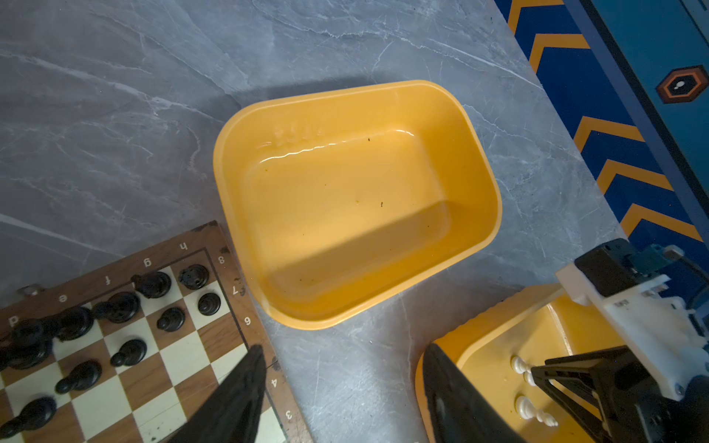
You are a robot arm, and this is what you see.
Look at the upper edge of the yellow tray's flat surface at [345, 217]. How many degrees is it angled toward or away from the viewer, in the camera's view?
away from the viewer by 13°
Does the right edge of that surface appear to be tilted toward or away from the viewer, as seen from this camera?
away from the viewer
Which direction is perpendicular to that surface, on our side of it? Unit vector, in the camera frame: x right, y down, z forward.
[0.34, -0.21, -0.92]
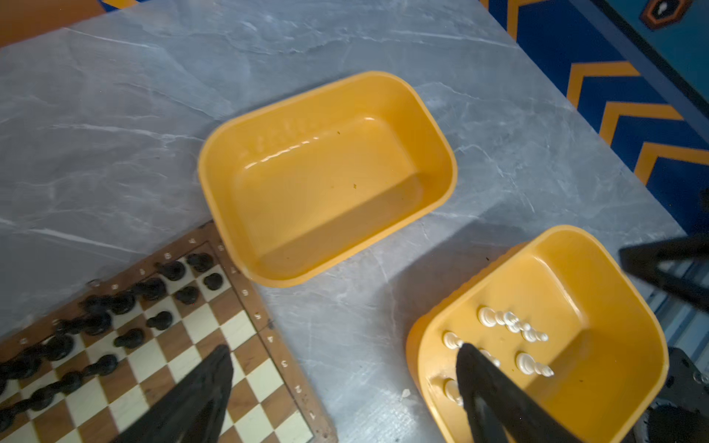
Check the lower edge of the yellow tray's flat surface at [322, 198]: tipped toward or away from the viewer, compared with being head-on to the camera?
toward the viewer
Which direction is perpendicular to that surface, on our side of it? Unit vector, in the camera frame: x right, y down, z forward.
[0.17, -0.26, -0.95]
